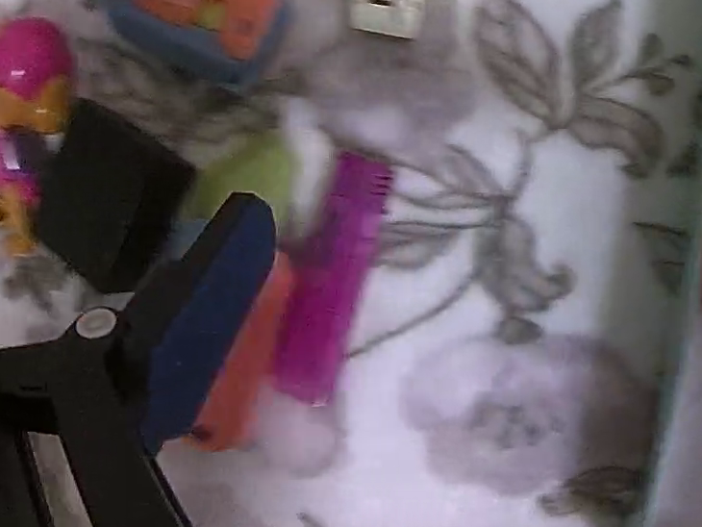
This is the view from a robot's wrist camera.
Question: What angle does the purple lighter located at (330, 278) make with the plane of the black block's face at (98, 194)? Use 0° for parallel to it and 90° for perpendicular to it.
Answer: 5°

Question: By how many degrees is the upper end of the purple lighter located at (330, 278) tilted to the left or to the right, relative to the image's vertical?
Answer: 17° right

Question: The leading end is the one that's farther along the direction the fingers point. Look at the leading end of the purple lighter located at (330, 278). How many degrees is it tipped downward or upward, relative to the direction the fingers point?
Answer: 52° up

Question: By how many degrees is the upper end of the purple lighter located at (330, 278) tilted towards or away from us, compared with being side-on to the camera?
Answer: 6° towards

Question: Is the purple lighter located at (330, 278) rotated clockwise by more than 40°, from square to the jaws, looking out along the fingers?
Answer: no

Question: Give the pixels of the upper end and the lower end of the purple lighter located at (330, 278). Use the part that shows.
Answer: (368, 157) and (295, 399)

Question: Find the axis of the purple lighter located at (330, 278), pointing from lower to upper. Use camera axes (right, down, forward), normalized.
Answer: (0.30, -0.95, -0.06)

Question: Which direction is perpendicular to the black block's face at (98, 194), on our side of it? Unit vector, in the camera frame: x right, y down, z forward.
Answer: (-0.19, 0.09, -0.98)

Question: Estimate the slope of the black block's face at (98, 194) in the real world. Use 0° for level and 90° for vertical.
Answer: 5°

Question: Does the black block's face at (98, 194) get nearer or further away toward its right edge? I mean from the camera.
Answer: nearer

